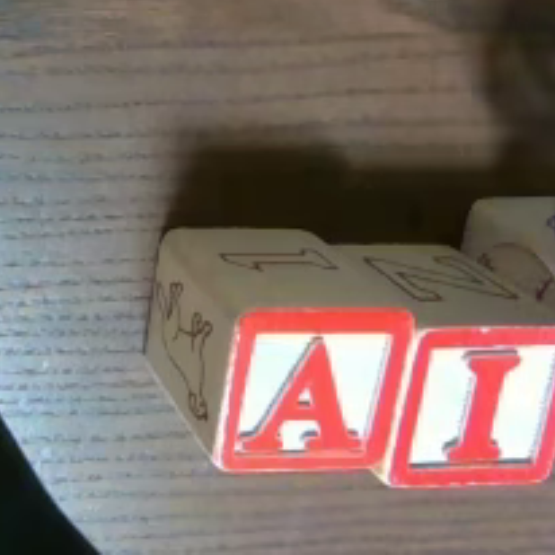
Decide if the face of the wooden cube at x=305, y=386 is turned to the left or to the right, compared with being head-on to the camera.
to the right
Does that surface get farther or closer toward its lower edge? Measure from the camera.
farther
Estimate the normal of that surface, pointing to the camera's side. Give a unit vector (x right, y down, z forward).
(0.46, 0.43, -0.78)
